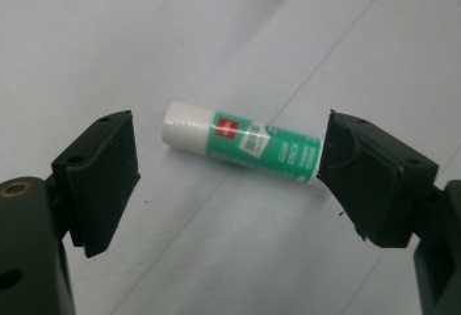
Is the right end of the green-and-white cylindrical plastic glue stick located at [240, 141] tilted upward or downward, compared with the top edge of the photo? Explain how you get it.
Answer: Ends: right [318, 164]; left [164, 120]
Result: downward
